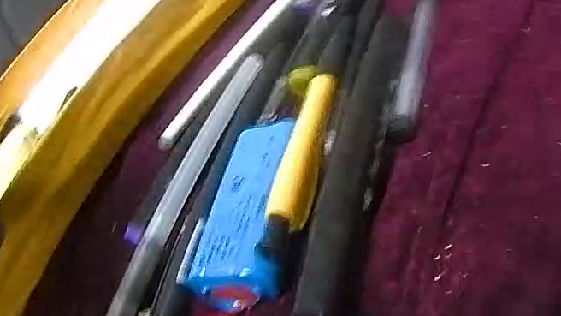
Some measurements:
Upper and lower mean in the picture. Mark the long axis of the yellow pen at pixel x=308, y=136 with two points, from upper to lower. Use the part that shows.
x=348, y=16 and x=274, y=258
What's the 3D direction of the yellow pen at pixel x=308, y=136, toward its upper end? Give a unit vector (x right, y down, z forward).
(0.24, -0.73, 0.64)
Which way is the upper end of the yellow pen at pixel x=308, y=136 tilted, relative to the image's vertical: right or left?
right
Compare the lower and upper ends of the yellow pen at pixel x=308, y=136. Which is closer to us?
lower
